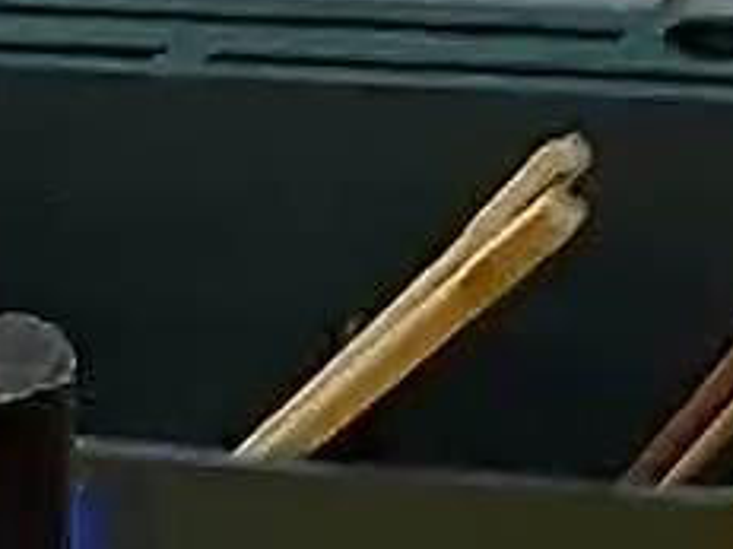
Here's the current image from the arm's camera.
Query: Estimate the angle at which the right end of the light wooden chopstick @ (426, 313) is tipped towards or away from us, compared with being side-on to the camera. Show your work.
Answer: Ends: right (598, 155); left (251, 469)
Axis, left to right (right, down, forward): (0.56, -0.53, -0.64)
Result: 40 degrees towards
